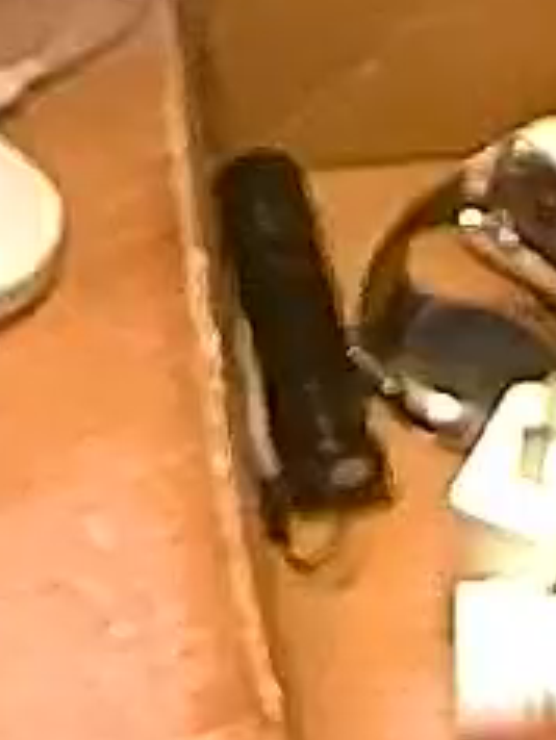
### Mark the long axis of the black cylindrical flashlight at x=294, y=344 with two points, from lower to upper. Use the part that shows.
x=343, y=535 and x=248, y=151

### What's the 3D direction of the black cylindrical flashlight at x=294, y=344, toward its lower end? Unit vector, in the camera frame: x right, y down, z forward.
x=0.18, y=0.84, z=-0.51

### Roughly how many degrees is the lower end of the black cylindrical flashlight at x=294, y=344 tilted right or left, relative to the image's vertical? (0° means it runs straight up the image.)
14 deg right

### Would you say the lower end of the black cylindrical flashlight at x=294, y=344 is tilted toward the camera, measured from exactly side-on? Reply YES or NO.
YES

